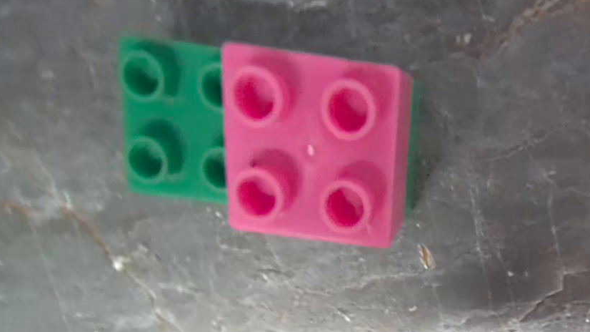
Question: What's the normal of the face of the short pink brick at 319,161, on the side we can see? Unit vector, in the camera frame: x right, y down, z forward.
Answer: x=-0.36, y=0.12, z=-0.93

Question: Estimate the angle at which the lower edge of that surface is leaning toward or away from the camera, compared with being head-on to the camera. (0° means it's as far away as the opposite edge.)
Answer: 6 degrees away from the camera

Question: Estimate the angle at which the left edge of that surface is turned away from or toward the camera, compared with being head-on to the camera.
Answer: 19 degrees away from the camera

